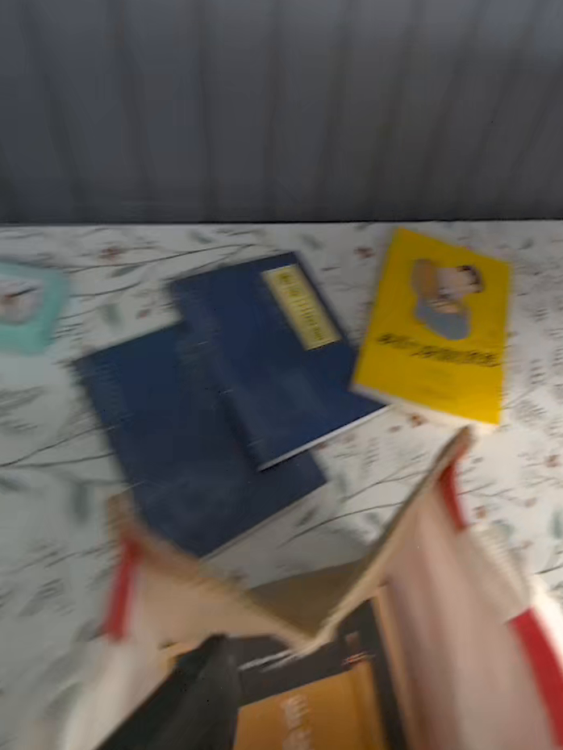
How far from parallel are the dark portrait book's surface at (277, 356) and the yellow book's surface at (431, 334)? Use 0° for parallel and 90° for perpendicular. 4°
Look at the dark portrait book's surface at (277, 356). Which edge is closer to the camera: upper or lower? the lower edge
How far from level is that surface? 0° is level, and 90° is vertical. 5°
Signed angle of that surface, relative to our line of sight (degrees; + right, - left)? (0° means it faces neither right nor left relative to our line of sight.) 9
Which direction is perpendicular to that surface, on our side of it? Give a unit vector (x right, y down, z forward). [0.13, -0.52, -0.85]
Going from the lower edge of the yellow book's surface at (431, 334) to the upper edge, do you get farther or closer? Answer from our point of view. farther
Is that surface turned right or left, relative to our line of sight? right
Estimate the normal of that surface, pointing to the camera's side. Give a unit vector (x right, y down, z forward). [0.07, -0.51, -0.86]
